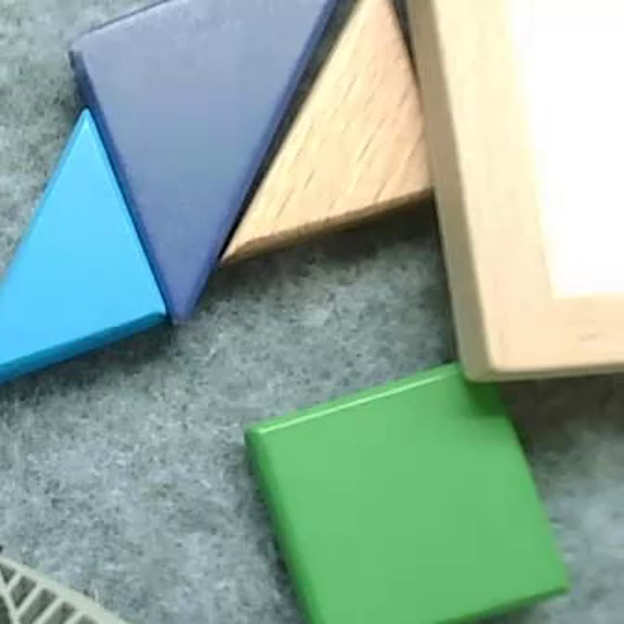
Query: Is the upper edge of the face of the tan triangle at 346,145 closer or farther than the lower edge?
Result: farther
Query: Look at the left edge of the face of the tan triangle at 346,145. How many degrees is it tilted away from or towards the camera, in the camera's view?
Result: 16 degrees towards
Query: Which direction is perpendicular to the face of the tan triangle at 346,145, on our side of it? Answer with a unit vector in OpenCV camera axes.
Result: [0.24, -0.19, -0.95]
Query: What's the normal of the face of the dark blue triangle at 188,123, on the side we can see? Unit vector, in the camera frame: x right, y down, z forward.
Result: [0.22, -0.19, -0.96]
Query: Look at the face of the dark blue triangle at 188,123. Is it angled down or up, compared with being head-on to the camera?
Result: up
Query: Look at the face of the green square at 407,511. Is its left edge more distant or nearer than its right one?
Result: nearer
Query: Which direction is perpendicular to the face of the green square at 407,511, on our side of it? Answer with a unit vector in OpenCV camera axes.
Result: [0.25, -0.24, -0.94]
